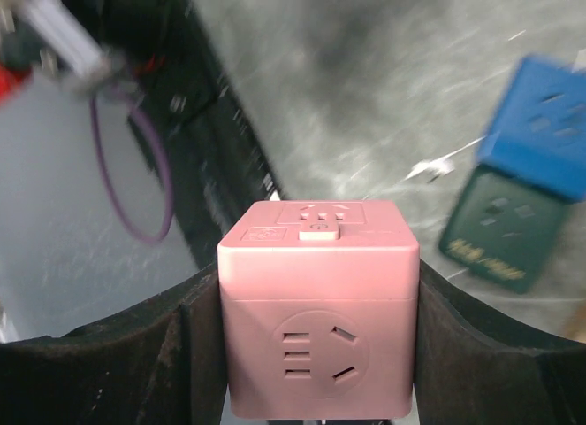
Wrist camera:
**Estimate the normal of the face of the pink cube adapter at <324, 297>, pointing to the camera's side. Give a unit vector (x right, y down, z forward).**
(-0.13, 0.12, -0.98)

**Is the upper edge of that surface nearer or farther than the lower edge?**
nearer

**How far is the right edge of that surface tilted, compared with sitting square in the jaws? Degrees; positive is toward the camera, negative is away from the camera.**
0

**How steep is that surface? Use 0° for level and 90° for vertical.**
23°

